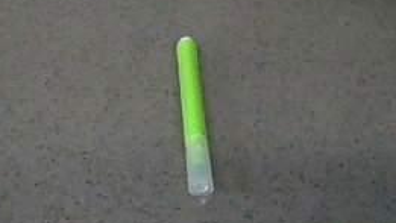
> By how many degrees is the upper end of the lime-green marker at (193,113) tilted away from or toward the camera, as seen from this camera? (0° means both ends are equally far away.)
39 deg away from the camera
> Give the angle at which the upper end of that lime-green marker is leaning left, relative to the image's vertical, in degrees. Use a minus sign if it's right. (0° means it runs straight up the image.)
6
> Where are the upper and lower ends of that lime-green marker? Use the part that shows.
(185,37) and (201,195)
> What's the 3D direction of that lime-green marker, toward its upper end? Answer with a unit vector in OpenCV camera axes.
(-0.08, -0.78, 0.62)
